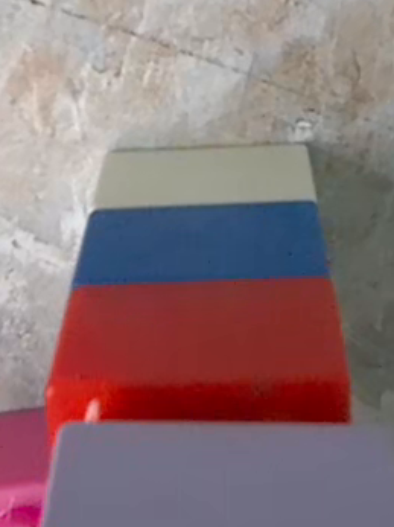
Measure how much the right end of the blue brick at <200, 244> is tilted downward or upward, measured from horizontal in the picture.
Up by 2 deg
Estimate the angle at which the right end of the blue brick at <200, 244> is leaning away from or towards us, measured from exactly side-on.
Towards by 2 deg
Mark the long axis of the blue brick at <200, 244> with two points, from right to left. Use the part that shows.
<326, 240> and <75, 248>
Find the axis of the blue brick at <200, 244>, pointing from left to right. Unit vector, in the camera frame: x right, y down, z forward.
(1.00, -0.03, -0.03)
